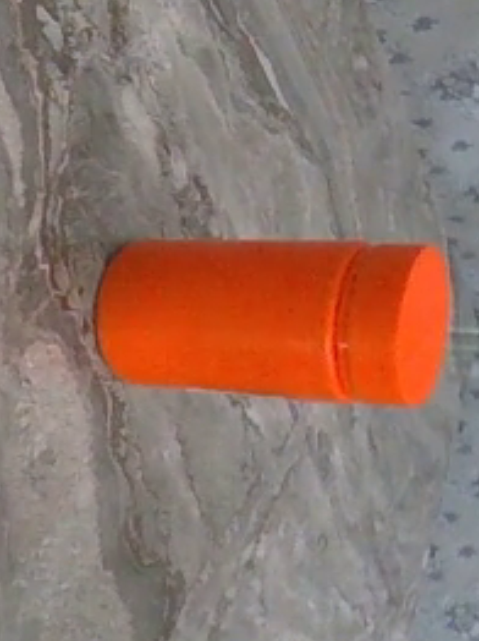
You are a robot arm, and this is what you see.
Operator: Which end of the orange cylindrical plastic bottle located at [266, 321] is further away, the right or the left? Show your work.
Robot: Ends: right [448, 330]; left [97, 313]
Axis, left to right (right, down, forward): x=0.89, y=0.06, z=-0.45
Result: the left end
